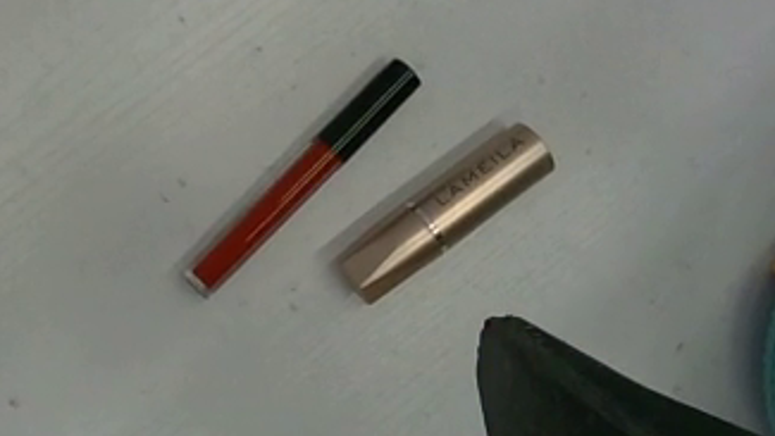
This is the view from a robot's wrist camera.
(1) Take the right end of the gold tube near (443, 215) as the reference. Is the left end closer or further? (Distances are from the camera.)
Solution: closer
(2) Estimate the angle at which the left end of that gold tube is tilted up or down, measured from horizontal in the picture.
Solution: 37° down
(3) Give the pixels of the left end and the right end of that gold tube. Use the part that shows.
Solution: (349, 286) and (541, 140)
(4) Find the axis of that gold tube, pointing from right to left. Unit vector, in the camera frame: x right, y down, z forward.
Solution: (-0.78, 0.60, -0.17)
